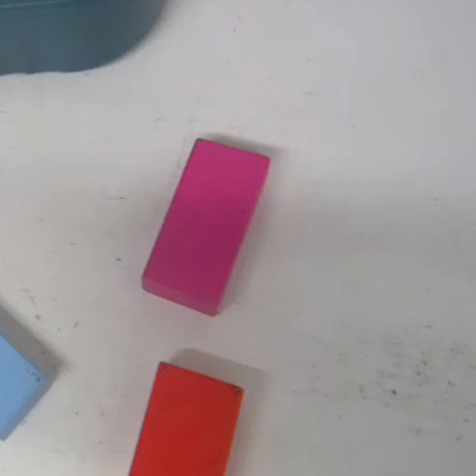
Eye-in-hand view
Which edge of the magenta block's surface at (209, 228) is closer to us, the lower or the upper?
Lower
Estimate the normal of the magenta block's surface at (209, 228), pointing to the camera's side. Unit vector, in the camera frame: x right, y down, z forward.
x=0.11, y=-0.37, z=-0.92
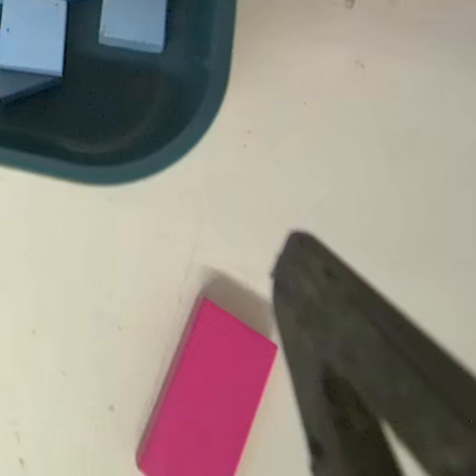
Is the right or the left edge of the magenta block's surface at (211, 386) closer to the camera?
Left
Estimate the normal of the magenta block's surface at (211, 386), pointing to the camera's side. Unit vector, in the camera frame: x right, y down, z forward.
x=0.24, y=0.01, z=-0.97
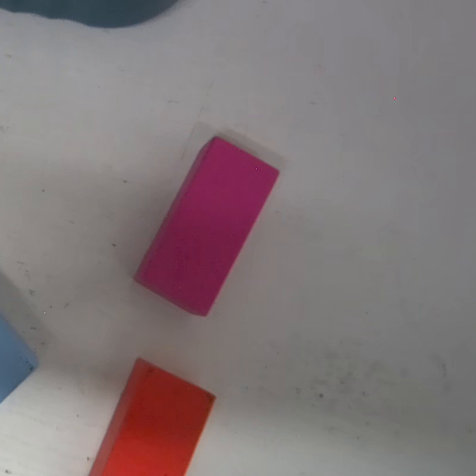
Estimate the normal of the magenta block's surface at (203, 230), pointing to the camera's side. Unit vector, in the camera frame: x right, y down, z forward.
x=0.47, y=-0.10, z=-0.88
